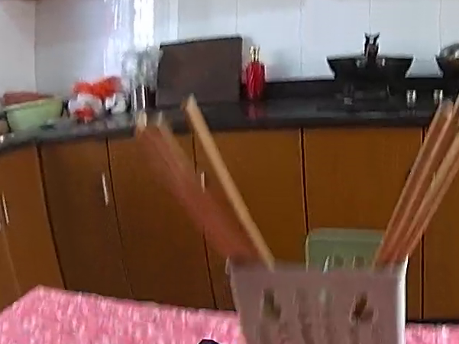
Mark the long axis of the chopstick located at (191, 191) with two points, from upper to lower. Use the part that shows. (140, 114) and (246, 265)
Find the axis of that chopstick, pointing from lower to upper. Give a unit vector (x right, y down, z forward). (-0.53, -0.78, -0.33)
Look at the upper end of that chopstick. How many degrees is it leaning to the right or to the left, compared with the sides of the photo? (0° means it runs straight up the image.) 35 deg left
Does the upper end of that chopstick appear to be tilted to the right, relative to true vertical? no
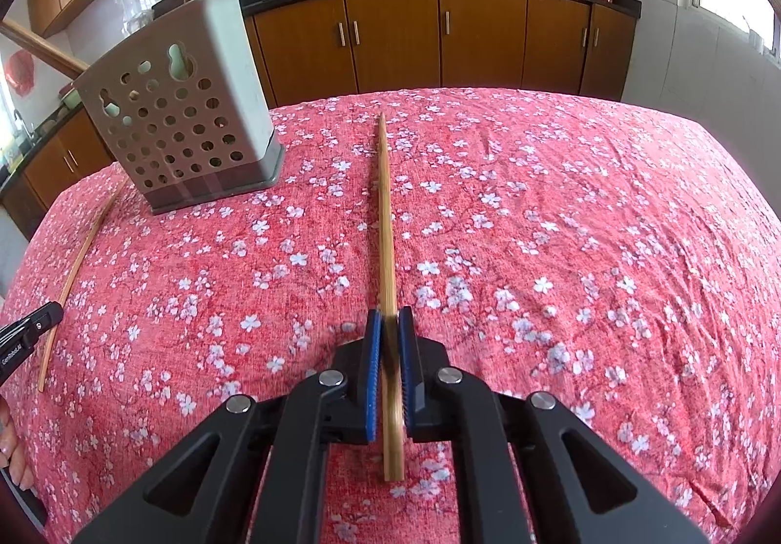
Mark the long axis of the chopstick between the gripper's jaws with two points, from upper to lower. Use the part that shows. (381, 113) and (395, 482)
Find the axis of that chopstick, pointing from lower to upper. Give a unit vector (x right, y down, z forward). (-0.04, -0.83, 0.55)
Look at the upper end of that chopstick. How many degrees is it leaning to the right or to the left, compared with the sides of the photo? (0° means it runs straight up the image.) 2 deg left
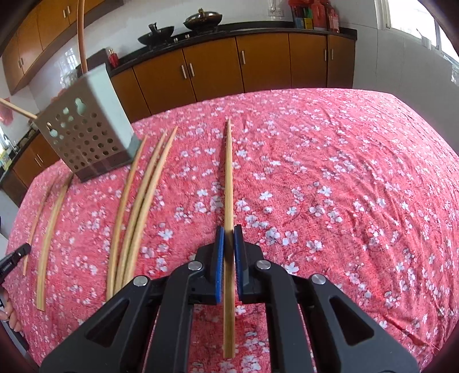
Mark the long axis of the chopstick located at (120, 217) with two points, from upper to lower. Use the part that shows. (145, 135) and (109, 301)
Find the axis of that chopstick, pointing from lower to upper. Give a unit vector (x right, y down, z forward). (-0.14, -0.75, 0.65)
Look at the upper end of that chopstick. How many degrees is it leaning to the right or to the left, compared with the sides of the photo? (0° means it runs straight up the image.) 12 deg right
